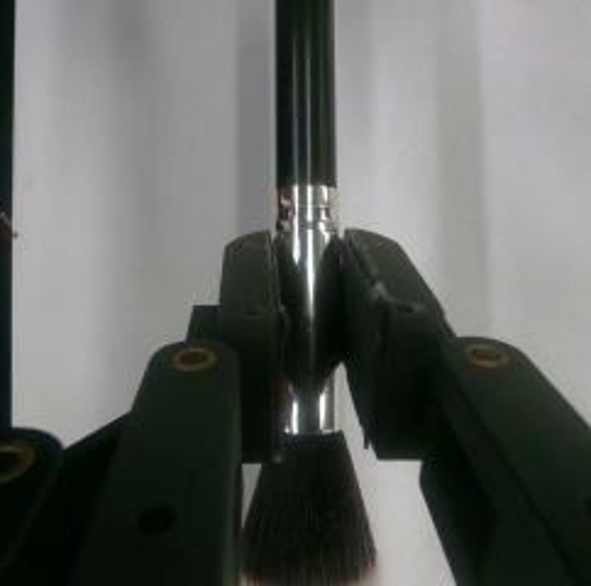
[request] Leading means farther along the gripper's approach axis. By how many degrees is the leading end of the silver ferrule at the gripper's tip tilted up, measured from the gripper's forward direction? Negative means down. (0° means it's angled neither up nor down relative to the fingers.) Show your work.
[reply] Ends: upper (309, 186); lower (309, 433)
Axis, lower to upper (right, down, forward): x=0.00, y=-1.00, z=-0.06
Fingers: x=-0.05, y=-0.31, z=0.95
Result: 75
